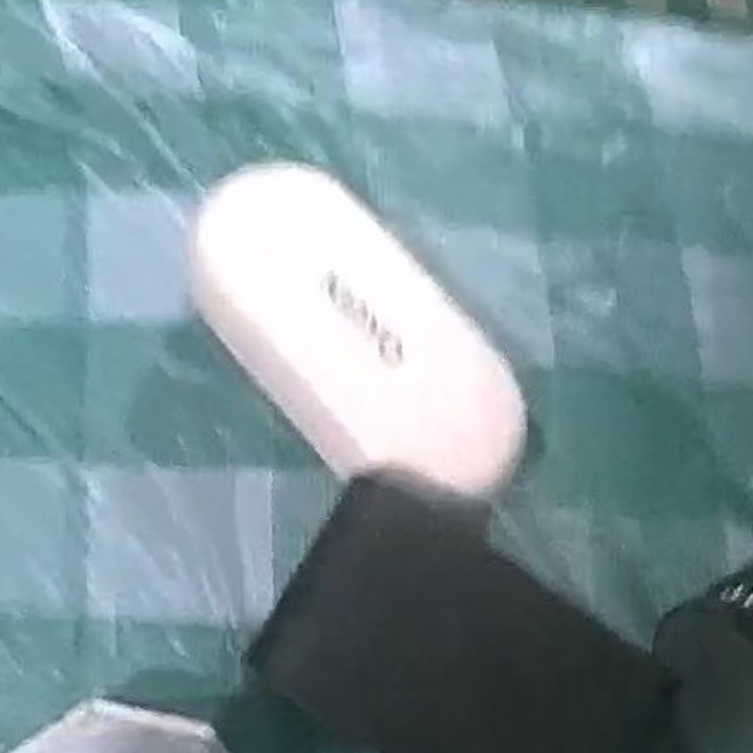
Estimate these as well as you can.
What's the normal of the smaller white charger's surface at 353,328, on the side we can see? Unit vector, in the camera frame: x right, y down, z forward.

[0.15, -0.33, -0.93]

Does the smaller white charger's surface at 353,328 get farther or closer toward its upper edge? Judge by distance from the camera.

farther

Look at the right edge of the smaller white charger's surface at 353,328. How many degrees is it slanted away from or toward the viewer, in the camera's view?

away by 8 degrees

